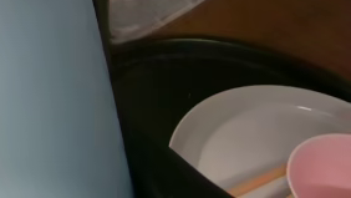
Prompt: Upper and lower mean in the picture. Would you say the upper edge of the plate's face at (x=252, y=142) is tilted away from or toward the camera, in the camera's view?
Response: away

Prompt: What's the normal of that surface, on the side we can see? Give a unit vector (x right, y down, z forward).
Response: x=-0.11, y=-0.51, z=-0.85

